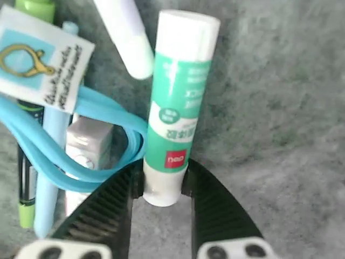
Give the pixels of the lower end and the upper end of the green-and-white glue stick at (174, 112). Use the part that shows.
(158, 206) and (190, 11)
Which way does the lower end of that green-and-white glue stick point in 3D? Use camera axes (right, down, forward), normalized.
x=-0.14, y=0.83, z=0.54
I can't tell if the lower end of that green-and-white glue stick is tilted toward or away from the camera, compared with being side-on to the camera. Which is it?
away
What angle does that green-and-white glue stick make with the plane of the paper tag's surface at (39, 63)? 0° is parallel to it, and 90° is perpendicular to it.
39°
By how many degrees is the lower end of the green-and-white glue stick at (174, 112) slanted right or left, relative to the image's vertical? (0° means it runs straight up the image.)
9° left
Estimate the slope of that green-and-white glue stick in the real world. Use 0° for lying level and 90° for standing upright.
0°
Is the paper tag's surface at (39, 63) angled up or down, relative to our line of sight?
up
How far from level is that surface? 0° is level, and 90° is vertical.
51°
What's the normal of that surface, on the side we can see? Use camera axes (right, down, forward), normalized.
x=0.47, y=-0.11, z=-0.88
